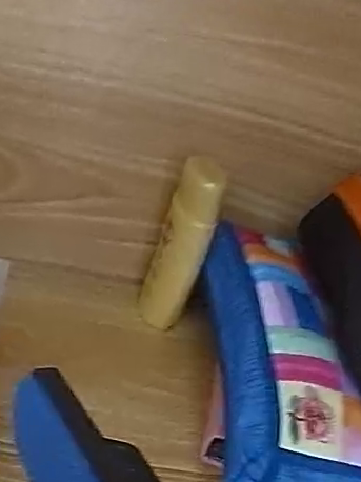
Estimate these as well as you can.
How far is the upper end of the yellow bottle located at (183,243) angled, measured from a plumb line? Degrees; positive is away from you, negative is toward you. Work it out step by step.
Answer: Ends: upper (207,157); lower (155,327)
Axis, lower to upper (right, down, forward): [0.27, -0.85, -0.44]
Up: [0.31, -0.83, -0.46]
Result: 1
